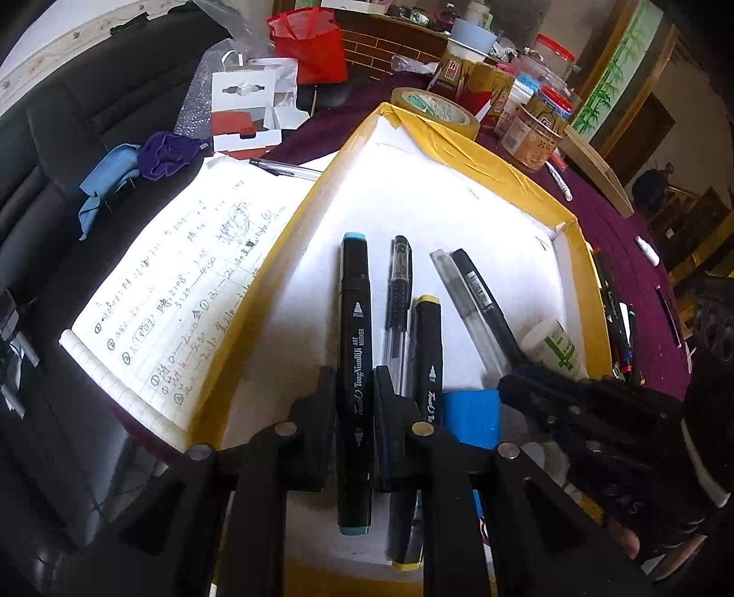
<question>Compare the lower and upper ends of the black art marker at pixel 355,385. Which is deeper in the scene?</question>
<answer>the upper end</answer>
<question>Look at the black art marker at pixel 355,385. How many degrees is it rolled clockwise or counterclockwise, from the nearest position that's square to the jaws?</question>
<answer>0°</answer>
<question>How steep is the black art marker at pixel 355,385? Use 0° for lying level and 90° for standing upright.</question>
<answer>1°</answer>
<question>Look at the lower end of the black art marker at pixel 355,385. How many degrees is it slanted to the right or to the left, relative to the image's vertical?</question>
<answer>0°</answer>
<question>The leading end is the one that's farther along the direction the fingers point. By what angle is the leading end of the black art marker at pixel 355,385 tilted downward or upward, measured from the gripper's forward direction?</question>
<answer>47° upward</answer>
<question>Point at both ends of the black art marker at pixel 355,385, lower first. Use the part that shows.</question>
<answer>355,535 and 355,233</answer>
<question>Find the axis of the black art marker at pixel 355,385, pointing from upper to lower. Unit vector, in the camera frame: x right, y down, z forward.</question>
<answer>[0.02, 0.88, -0.47]</answer>
